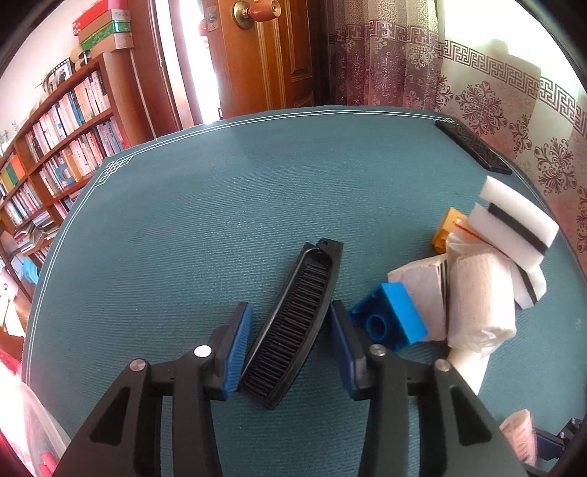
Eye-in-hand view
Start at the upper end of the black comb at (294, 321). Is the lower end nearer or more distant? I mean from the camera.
nearer
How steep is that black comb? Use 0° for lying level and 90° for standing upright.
1°
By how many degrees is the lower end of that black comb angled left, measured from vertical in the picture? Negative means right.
26
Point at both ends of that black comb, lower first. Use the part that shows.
(253, 401) and (331, 238)
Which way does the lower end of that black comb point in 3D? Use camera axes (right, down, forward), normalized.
[-0.41, 0.73, -0.55]
